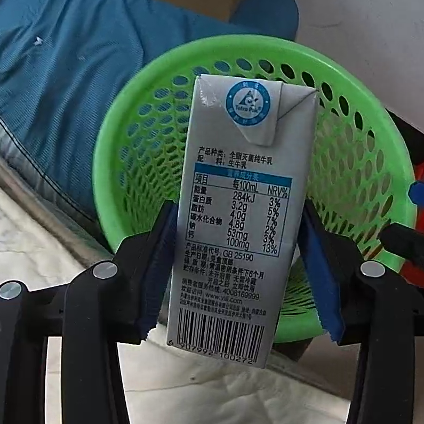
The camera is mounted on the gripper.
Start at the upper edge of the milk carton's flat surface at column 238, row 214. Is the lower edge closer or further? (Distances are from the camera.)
further

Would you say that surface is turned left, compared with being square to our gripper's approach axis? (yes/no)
yes

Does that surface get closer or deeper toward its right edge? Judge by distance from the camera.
closer

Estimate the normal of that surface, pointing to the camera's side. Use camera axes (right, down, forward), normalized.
(-0.21, 0.25, -0.94)

